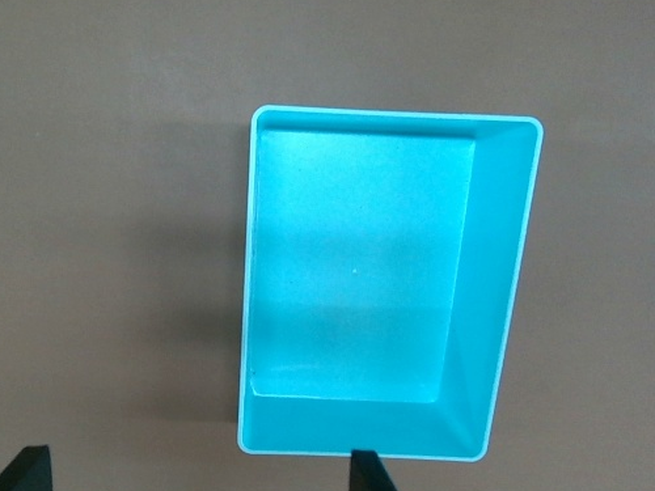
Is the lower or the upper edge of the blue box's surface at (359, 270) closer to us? The upper edge.
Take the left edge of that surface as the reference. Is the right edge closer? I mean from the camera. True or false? False.
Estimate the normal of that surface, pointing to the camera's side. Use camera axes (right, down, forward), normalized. (0.14, 0.15, -0.98)
